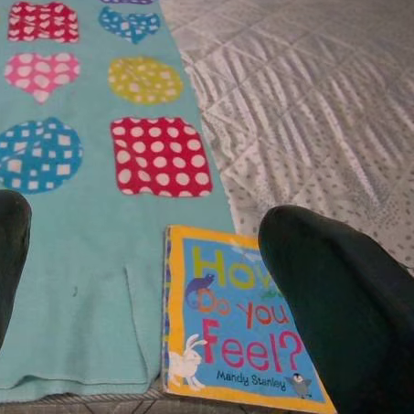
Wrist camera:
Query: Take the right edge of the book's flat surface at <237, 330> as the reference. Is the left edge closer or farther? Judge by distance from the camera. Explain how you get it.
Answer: Normal (right, down, forward): (0.31, -0.60, -0.74)
Result: Closer.
